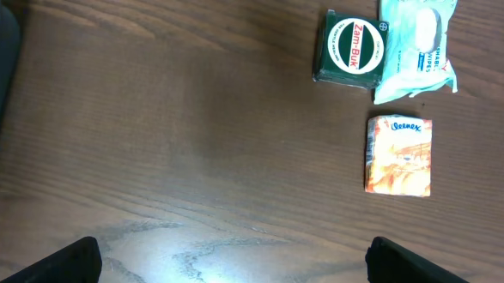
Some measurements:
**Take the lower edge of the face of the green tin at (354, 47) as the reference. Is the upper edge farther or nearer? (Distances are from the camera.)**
farther

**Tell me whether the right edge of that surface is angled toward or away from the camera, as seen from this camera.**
away from the camera

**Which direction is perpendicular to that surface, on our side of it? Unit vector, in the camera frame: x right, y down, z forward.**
(0.07, -0.11, -0.99)

